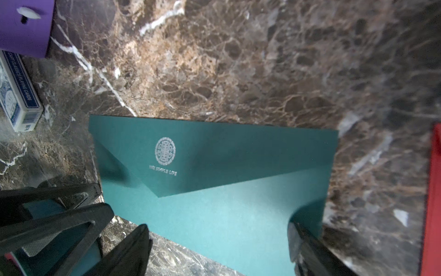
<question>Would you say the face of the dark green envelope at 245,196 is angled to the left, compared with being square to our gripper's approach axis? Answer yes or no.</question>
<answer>Yes</answer>
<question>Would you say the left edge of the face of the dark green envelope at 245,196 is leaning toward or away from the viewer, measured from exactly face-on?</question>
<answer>Away</answer>
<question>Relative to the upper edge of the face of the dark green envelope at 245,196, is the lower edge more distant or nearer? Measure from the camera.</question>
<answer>More distant</answer>
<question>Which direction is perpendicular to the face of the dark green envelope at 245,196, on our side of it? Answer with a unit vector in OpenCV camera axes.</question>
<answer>[-0.40, 0.21, -0.89]</answer>
